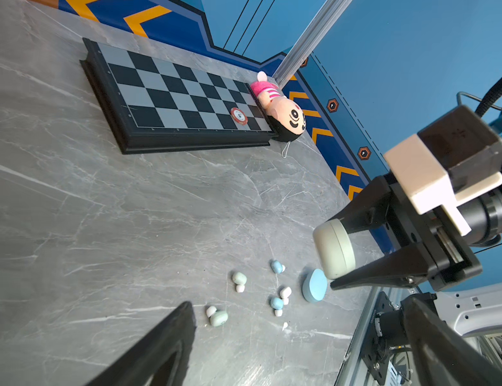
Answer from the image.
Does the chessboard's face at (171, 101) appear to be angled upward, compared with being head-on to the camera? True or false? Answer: true
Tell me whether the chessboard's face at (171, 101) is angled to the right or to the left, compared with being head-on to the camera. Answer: right
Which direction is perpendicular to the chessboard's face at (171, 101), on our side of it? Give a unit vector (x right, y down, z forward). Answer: [0.53, -0.49, -0.69]
